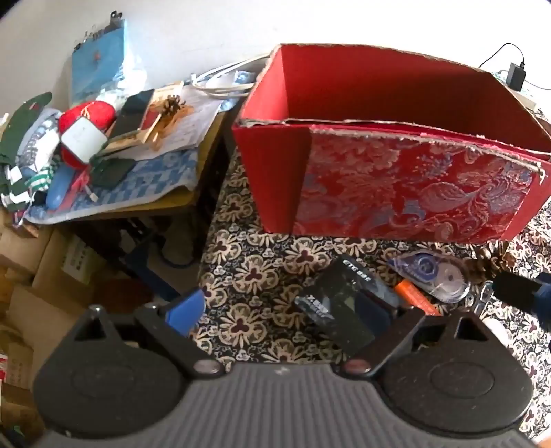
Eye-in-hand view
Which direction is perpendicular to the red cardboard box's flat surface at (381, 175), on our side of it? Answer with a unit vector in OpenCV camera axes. (-0.15, 0.83, -0.54)
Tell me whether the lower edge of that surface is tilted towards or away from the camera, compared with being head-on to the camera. away from the camera
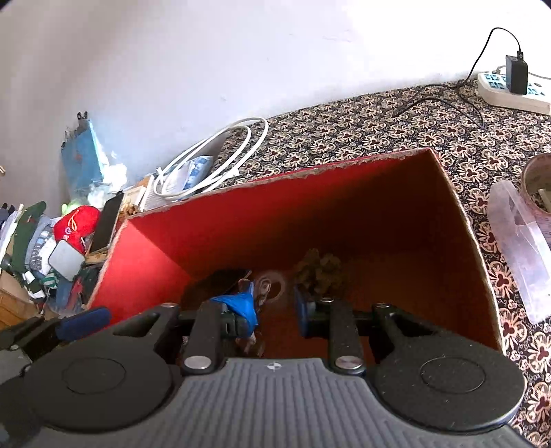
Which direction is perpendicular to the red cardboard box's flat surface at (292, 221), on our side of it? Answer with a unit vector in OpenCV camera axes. (-0.11, 0.77, -0.63)
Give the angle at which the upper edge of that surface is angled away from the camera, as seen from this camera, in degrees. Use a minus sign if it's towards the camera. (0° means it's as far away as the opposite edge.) -50
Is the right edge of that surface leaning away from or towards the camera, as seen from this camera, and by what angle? towards the camera by 6°
